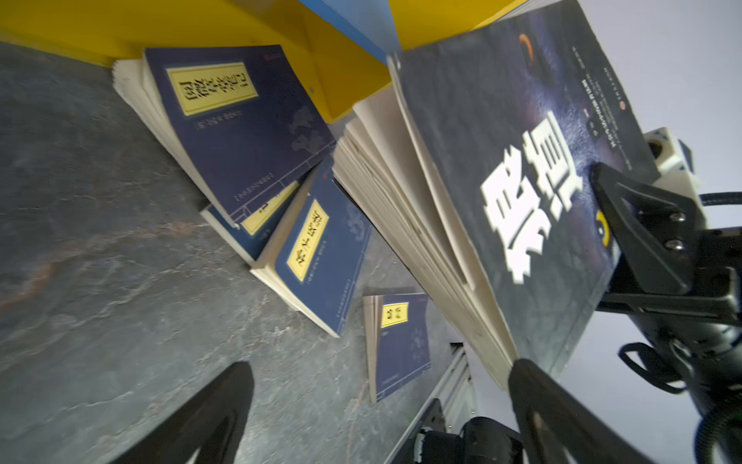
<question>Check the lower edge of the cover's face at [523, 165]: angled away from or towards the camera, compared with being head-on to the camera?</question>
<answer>towards</answer>
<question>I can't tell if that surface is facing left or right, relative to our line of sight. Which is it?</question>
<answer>right</answer>
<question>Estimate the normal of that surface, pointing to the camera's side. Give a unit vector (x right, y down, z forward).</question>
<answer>[0.49, -0.14, -0.86]</answer>
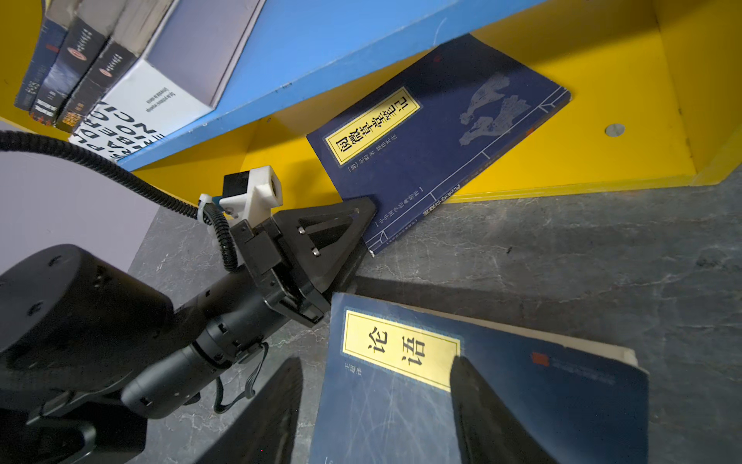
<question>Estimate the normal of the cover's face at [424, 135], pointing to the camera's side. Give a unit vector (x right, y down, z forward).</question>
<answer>[-0.44, -0.33, -0.84]</answer>
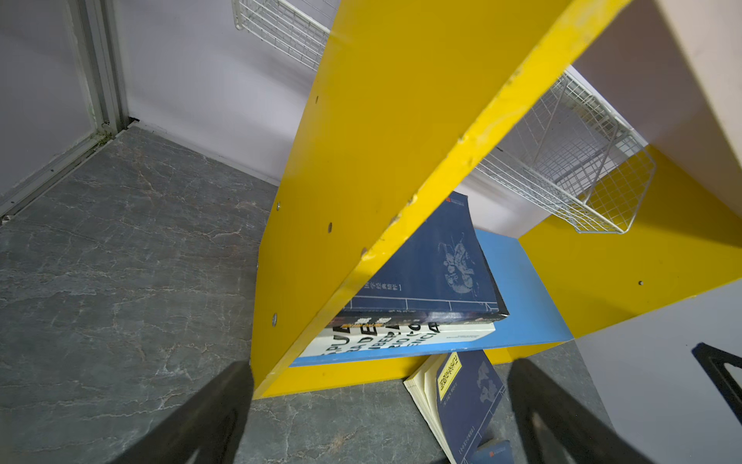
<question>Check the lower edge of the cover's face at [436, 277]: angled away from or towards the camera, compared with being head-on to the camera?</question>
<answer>towards</answer>
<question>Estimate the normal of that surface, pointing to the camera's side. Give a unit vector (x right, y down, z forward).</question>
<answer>[0.46, -0.44, -0.77]</answer>
